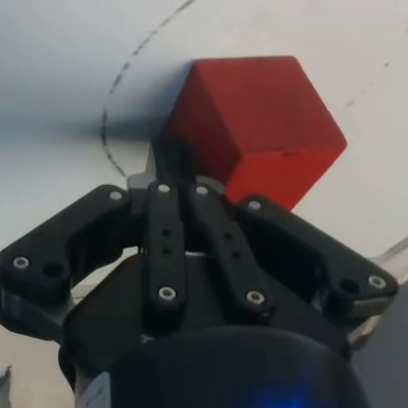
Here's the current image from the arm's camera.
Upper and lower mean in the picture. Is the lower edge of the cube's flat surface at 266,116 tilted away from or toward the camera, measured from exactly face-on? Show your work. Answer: Normal (right, down, forward): x=0.32, y=-0.63, z=-0.71
Result: Toward the camera.
